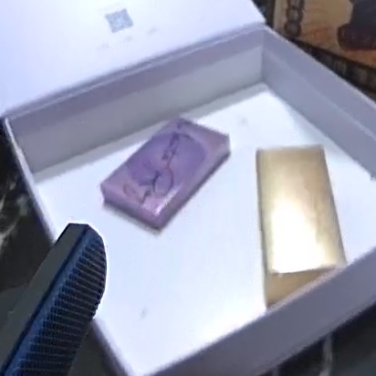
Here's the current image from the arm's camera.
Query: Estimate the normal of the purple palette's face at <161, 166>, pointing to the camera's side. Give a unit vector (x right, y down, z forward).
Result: (-0.07, -0.67, -0.74)
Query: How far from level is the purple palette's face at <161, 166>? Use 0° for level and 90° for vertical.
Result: 2°
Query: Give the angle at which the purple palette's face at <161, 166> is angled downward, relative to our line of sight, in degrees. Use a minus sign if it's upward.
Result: -44
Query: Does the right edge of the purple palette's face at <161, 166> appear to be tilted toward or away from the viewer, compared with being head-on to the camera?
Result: toward the viewer
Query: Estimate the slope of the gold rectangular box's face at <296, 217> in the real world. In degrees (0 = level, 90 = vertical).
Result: 2°
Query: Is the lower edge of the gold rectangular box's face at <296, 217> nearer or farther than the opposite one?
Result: nearer
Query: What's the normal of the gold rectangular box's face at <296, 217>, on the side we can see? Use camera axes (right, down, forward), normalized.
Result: (-0.12, -0.69, -0.71)
